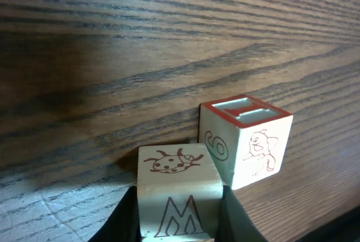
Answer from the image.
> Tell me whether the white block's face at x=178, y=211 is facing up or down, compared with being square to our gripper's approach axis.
Up.
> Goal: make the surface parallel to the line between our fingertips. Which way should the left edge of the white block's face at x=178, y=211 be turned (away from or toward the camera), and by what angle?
Turn it 7° away from the camera.
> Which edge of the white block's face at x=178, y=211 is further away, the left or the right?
Right.
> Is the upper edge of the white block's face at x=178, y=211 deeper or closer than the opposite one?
Closer.
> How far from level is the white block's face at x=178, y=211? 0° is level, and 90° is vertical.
22°.
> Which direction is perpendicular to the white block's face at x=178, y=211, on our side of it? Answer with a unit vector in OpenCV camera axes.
(0.14, 0.28, -0.95)
